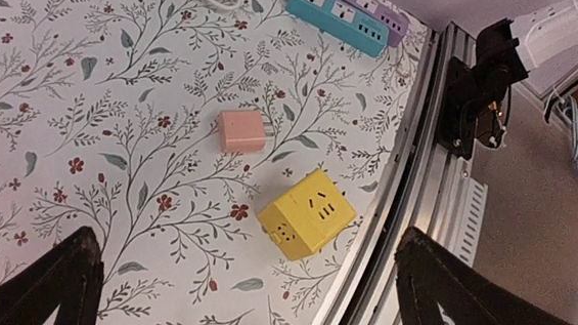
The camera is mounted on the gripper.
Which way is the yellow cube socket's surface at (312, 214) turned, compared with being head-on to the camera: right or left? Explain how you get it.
Normal (right, down, forward): [0.33, -0.36, -0.88]
Result: Right.

